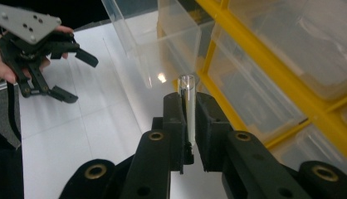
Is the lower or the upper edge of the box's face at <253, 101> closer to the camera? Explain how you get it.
Normal (right, down, forward): x=-0.89, y=0.35, z=-0.28
Result: upper

